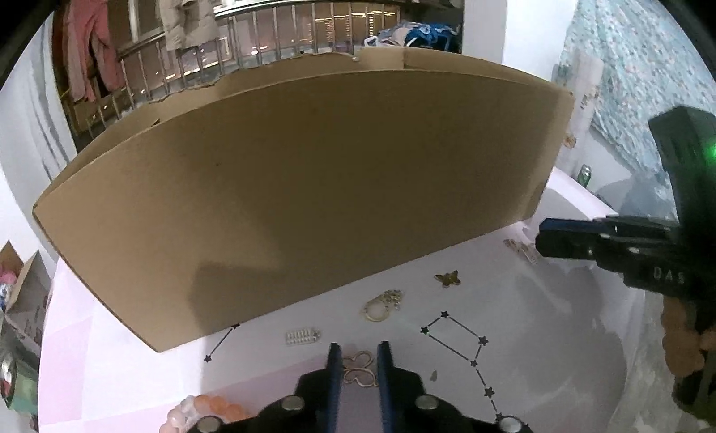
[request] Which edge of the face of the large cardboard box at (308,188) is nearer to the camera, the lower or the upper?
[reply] upper
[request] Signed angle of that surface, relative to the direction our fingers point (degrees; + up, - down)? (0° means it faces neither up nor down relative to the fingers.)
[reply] -38
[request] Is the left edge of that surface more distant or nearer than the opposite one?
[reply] nearer
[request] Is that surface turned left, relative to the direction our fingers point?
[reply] no
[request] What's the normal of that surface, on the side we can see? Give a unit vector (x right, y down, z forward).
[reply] (0.40, 0.58, -0.71)
